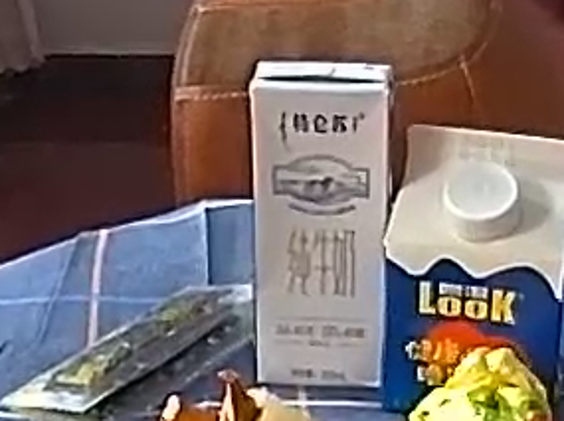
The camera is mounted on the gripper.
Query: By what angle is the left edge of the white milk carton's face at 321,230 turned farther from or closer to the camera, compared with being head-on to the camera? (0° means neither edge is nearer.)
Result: Farther by 4 degrees.
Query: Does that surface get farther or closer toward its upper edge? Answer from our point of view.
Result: Closer.
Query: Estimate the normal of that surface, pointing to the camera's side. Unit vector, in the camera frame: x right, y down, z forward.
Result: x=-0.10, y=0.35, z=-0.93
